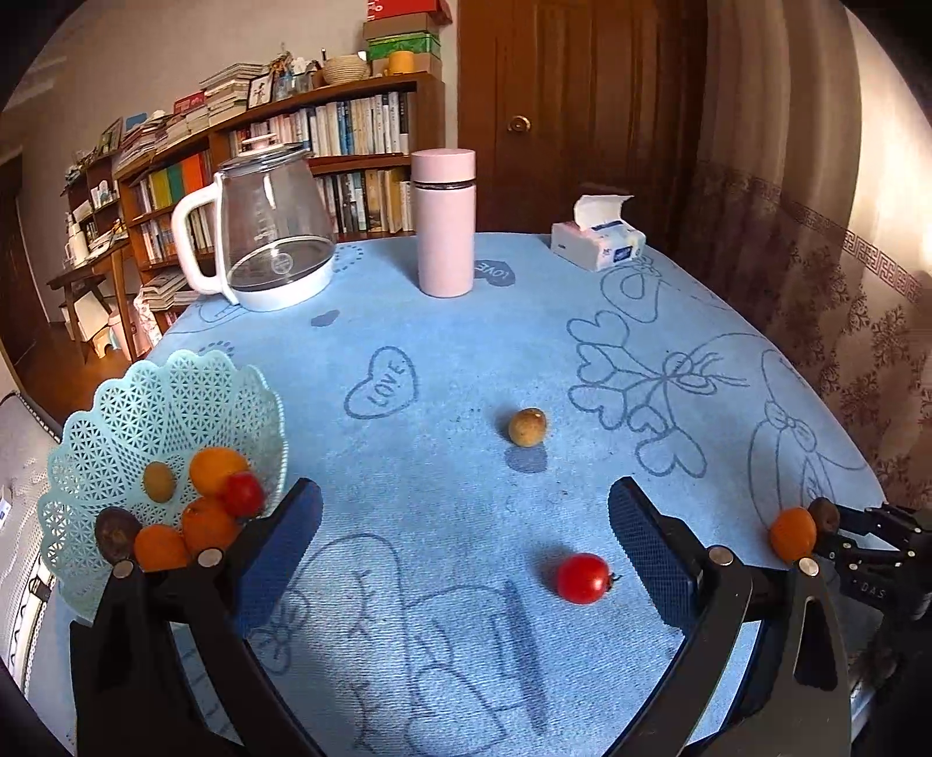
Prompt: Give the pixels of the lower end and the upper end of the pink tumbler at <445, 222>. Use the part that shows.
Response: <448, 297> and <443, 148>

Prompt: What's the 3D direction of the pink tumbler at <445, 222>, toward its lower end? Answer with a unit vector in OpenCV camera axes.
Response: (0.00, 0.74, 0.67)

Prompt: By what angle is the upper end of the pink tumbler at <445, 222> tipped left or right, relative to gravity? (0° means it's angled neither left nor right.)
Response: left by 1 degree

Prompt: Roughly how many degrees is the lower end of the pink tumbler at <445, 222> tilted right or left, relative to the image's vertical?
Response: right by 2 degrees

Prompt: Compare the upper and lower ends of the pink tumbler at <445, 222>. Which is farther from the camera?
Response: the lower end

